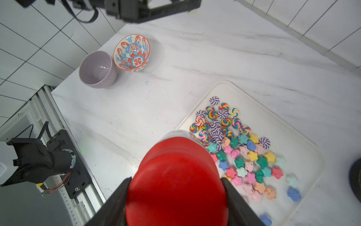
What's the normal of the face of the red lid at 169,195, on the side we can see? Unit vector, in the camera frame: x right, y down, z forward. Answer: x=-0.09, y=-0.14, z=-0.99
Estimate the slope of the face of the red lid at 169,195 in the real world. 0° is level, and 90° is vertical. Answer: 7 degrees
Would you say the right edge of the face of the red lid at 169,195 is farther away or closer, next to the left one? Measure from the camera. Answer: closer
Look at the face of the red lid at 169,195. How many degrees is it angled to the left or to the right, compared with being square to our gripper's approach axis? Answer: 9 degrees left
